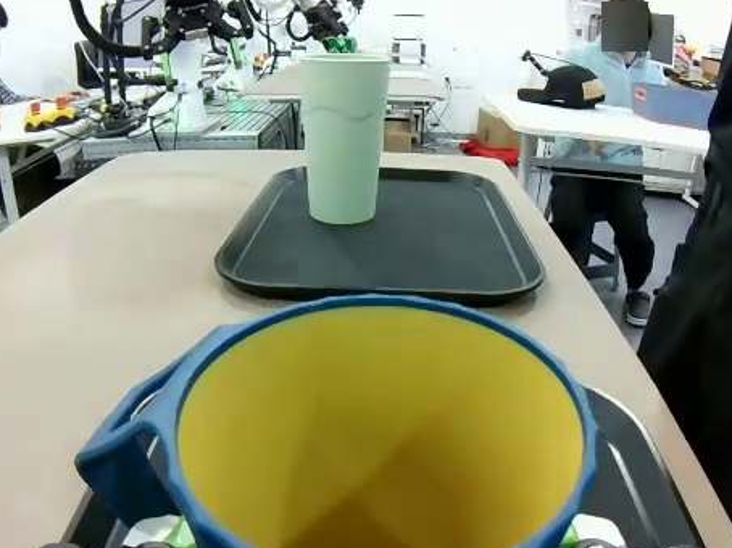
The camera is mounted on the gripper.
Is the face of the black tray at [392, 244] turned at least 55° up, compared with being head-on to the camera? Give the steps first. Normal (right, down, forward): (0.01, -0.91, -0.42)
Result: yes
